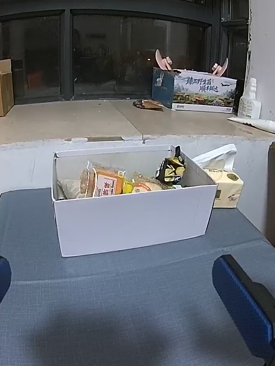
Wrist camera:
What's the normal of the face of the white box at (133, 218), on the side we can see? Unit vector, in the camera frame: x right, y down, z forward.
(0.30, 0.49, -0.82)
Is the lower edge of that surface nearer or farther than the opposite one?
Farther.
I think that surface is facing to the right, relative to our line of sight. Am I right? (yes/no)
Yes.
